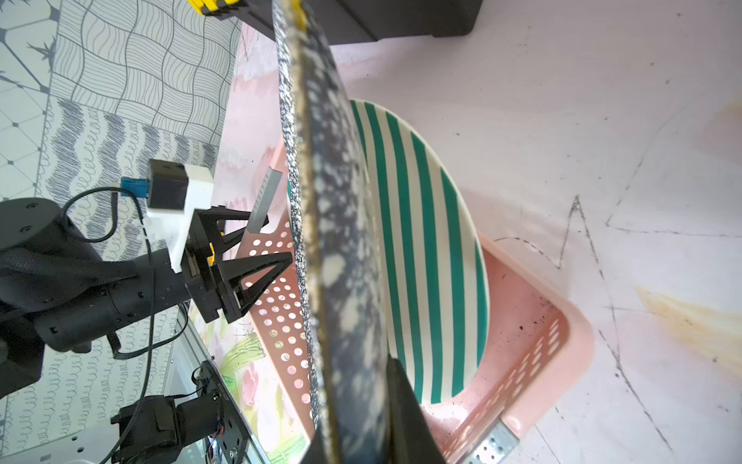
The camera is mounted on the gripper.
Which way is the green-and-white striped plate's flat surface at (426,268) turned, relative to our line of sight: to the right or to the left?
To the left
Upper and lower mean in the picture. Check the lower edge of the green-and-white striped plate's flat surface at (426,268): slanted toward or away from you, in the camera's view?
Away from me
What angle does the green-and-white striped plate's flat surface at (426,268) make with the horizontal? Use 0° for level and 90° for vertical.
24°
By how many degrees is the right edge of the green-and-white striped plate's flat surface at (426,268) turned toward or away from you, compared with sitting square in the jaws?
Toward me by 49°
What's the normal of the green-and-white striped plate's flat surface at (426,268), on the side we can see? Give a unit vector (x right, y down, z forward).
[-0.75, 0.28, -0.60]
